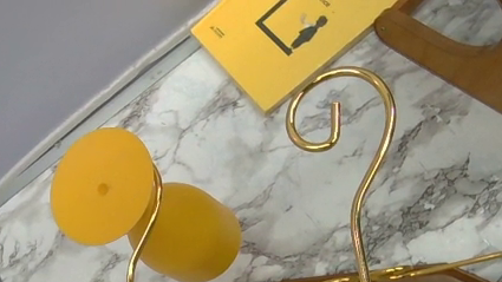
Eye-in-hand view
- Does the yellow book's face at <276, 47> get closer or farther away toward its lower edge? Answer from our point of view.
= closer
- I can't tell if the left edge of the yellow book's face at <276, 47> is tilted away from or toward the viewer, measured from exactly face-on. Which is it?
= away
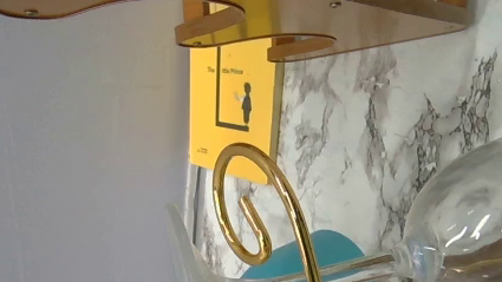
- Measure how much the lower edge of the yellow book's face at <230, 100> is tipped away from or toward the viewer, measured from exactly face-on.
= 2° away
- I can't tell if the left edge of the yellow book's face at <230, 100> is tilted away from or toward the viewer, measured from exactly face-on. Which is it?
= away
